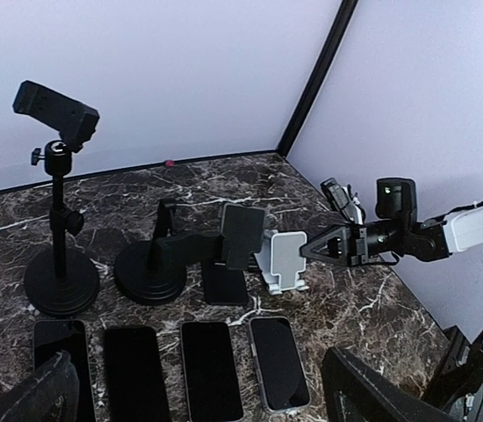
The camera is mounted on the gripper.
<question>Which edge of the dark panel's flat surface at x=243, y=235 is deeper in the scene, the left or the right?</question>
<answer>the right edge</answer>
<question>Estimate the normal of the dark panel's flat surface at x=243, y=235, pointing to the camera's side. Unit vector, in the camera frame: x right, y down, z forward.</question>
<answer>x=0.37, y=0.05, z=-0.93</answer>
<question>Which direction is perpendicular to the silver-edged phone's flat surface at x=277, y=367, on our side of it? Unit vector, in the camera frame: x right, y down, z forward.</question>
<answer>x=0.34, y=-0.71, z=-0.61</answer>
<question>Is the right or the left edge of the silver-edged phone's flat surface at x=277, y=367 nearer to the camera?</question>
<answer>the left edge</answer>
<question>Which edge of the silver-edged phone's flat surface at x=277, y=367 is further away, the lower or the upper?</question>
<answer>the upper edge</answer>
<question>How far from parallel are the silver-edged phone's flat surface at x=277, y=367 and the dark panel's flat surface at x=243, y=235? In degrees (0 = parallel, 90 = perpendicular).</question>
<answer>49 deg</answer>
